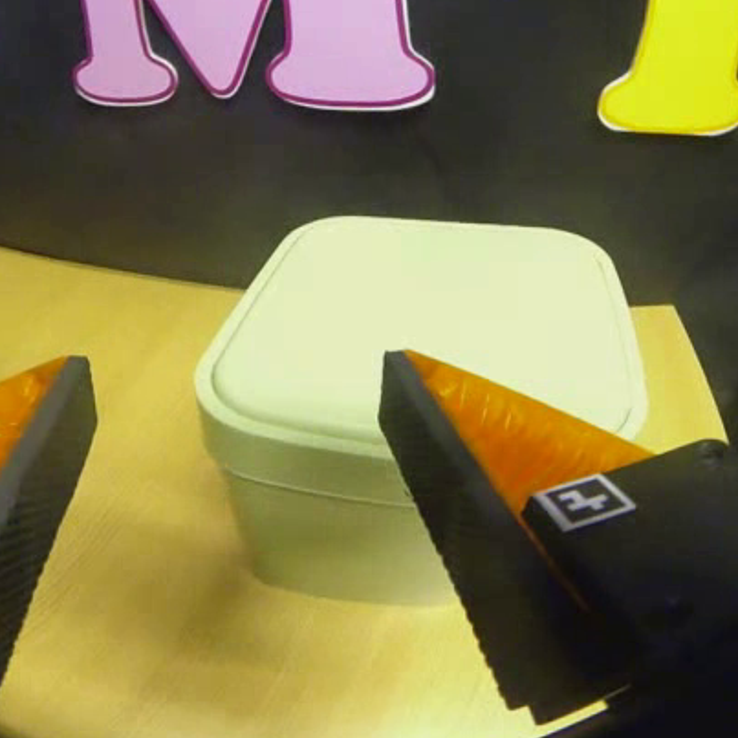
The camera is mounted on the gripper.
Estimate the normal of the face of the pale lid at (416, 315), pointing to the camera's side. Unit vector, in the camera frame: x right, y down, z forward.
(0.03, -0.70, -0.72)
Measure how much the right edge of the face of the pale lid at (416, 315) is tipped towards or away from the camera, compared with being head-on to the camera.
away by 5 degrees
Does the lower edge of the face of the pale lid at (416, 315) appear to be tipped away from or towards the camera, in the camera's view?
towards
